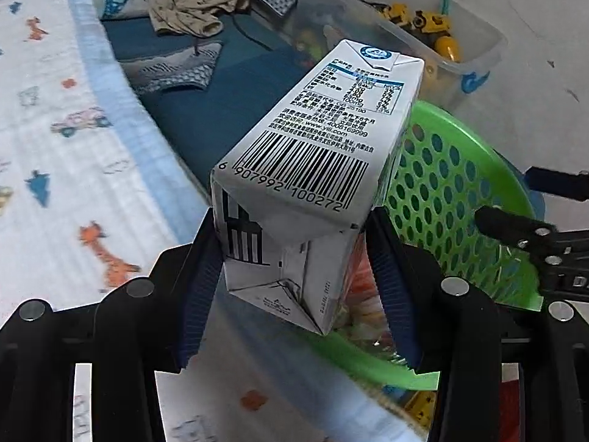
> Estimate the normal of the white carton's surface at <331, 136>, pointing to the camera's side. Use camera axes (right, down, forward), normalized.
[0.09, -0.58, -0.81]
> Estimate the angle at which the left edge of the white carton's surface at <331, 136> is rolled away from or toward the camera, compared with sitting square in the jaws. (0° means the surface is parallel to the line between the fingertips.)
4 degrees toward the camera
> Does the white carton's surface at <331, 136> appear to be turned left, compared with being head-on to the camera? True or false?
false
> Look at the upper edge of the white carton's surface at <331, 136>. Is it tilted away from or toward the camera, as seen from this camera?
away from the camera
